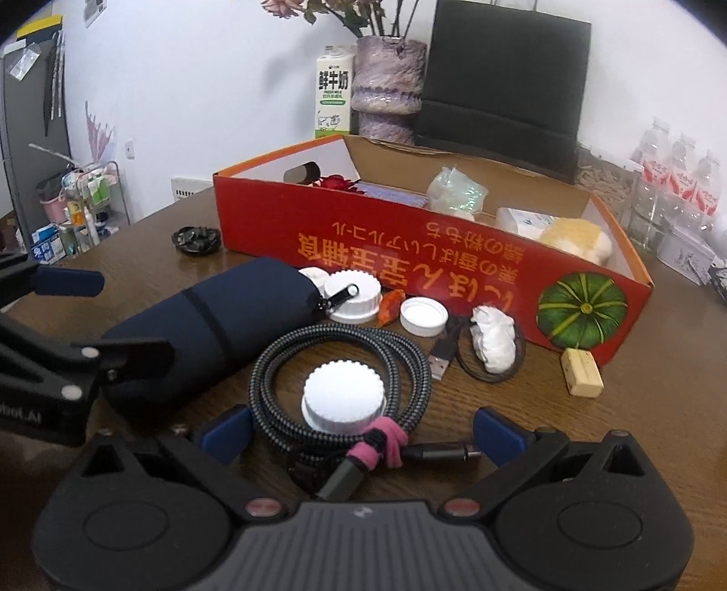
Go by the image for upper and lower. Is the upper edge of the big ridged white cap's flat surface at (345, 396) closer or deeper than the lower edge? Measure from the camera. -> deeper
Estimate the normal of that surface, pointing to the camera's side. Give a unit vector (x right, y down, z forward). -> (0.02, -0.77, -0.63)
